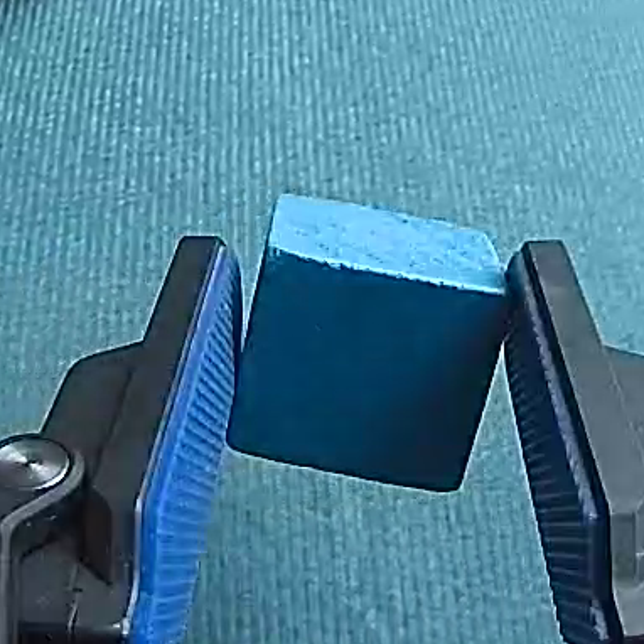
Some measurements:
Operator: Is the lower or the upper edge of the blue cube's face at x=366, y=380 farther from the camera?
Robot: the lower edge
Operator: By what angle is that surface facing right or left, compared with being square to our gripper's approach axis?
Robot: left by 4 deg
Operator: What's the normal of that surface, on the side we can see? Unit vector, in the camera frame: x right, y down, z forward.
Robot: [-0.10, 0.48, -0.87]
